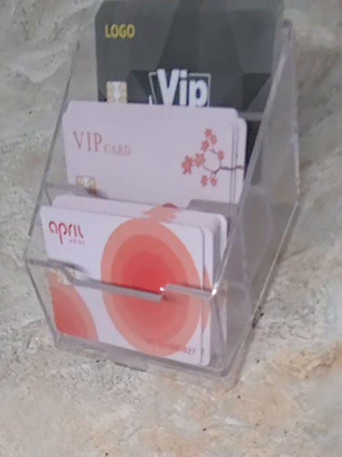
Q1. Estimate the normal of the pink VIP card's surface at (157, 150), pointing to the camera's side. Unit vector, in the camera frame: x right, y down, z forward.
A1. (-0.48, -0.05, -0.87)

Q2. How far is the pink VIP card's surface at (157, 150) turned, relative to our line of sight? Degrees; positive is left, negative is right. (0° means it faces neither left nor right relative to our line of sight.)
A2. 30

